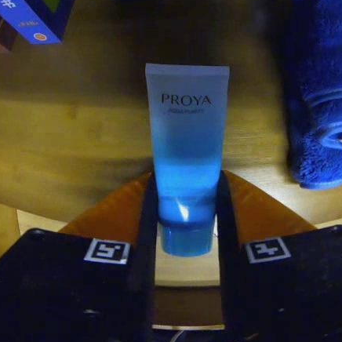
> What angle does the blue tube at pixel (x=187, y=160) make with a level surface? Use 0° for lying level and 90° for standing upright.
27 degrees
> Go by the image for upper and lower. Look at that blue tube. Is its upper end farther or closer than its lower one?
closer
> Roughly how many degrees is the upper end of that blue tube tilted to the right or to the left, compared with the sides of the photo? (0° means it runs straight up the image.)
1 degree to the right
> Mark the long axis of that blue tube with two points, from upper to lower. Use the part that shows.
(x=189, y=63) and (x=185, y=256)
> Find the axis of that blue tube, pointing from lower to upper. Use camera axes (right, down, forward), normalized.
x=-0.01, y=-0.87, z=-0.50
